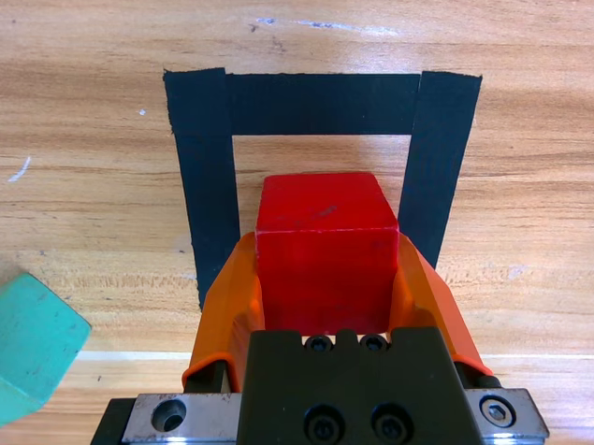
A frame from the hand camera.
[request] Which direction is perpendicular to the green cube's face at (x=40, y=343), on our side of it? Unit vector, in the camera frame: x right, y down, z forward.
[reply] (0.86, -0.44, -0.25)
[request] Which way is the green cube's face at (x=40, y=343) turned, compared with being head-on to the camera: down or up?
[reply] up
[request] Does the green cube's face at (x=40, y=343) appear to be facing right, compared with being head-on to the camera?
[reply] yep
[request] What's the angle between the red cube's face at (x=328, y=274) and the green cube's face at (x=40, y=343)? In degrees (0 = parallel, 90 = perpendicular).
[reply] 90 degrees
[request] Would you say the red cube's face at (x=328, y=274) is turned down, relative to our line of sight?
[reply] yep
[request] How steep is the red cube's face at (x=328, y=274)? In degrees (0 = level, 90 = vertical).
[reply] 2 degrees
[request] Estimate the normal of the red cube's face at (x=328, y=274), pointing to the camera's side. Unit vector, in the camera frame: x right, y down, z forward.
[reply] (-0.01, 0.46, -0.89)
